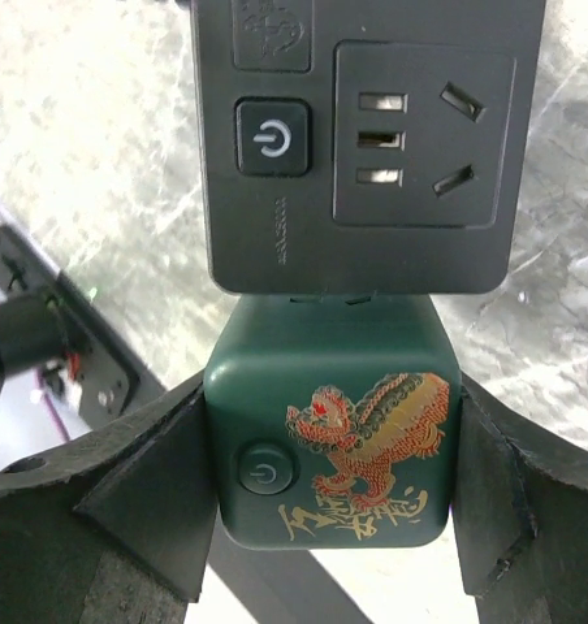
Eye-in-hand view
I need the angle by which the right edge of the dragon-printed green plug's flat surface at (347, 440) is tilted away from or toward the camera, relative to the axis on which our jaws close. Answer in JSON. {"direction": "toward", "degrees": 1}
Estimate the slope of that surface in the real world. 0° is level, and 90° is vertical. 31°
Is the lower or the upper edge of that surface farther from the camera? lower
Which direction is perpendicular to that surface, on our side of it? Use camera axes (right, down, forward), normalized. x=-0.14, y=0.30, z=-0.94
